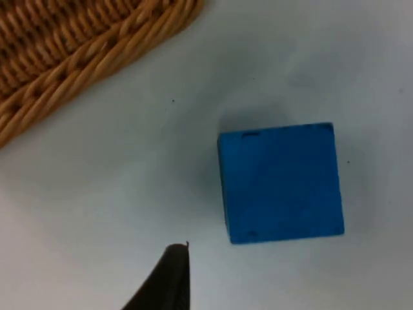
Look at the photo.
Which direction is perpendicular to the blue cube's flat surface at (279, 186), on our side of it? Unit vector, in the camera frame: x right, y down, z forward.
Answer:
[0.00, -0.08, -1.00]
